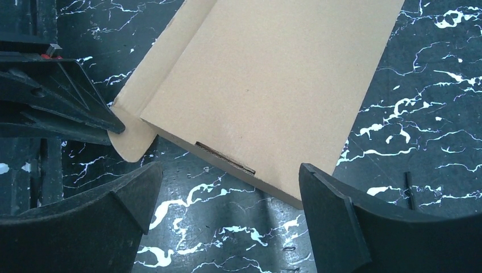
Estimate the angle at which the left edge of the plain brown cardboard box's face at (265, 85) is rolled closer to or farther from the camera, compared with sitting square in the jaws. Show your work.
Normal (right, down, forward): (-0.01, -0.28, -0.96)
Line between the fingertips: (1.00, -0.01, 0.01)
Result: 1° farther from the camera
